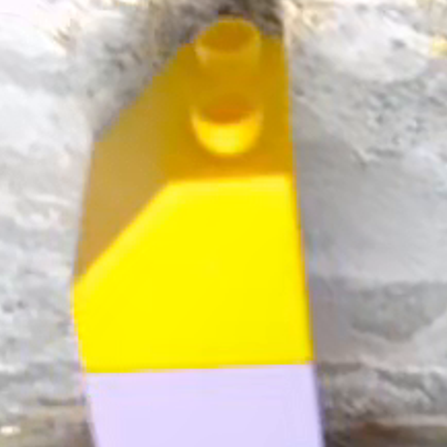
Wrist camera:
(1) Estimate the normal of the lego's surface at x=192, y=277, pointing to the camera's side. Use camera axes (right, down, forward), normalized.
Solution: x=-0.05, y=0.62, z=-0.79
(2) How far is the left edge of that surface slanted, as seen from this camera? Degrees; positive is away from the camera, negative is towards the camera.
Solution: 5
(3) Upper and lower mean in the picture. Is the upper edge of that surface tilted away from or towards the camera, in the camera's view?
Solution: towards the camera
